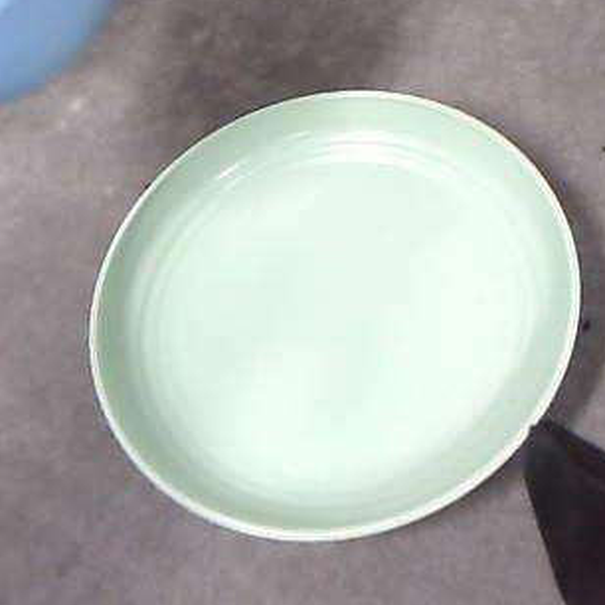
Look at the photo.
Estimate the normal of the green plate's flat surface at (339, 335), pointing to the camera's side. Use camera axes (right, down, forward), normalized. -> x=-0.22, y=-0.41, z=-0.89
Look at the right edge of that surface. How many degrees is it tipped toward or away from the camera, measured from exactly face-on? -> 11° toward
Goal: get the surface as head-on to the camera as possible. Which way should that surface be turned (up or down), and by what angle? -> Turn it 22° down
